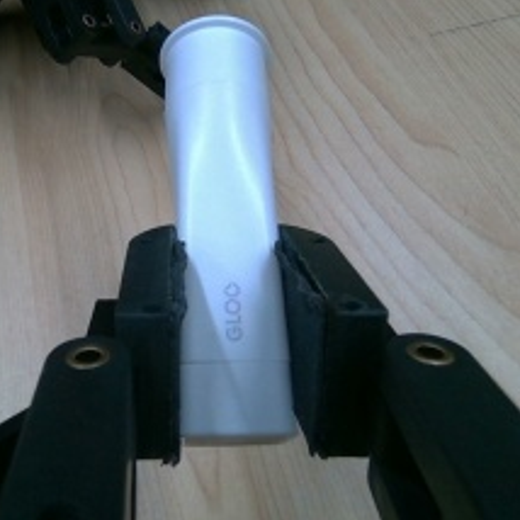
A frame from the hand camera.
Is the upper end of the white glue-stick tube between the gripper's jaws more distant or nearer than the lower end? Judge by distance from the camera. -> More distant.
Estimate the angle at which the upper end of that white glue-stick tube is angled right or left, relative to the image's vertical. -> 4 deg left.
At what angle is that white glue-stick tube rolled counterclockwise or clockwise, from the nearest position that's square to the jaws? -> 4 deg counterclockwise.
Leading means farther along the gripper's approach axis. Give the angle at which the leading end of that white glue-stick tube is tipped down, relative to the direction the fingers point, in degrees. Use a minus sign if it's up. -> -58
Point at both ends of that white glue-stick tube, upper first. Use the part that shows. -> [212, 16] and [244, 442]
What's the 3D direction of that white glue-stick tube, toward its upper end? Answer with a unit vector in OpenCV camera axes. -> (-0.08, -0.98, 0.18)
